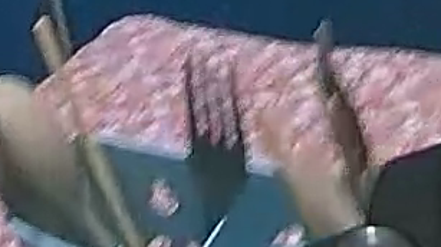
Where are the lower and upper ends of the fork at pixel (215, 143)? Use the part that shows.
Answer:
(224, 229) and (209, 55)
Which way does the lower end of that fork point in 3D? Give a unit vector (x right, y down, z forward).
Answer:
(0.05, 0.84, 0.54)
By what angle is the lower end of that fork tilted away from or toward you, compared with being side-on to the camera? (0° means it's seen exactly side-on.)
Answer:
34° away
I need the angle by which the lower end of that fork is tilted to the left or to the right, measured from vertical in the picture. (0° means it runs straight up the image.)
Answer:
5° right
